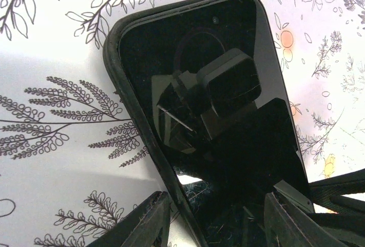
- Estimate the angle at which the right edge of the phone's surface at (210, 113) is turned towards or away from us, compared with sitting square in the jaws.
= 30 degrees away from us
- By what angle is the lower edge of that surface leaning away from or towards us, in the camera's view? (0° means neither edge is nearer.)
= 1 degree away from us
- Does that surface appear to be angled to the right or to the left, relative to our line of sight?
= to the right
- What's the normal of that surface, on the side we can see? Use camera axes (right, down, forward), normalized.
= [0.35, 0.06, -0.93]
